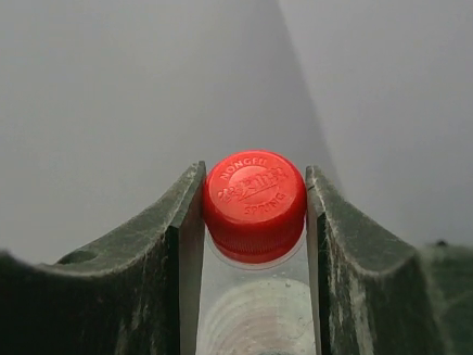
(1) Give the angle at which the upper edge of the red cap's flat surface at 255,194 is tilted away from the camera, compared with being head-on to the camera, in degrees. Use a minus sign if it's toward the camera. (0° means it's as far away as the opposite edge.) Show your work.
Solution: Normal (right, down, forward): (-0.14, -0.50, -0.85)
Result: 28
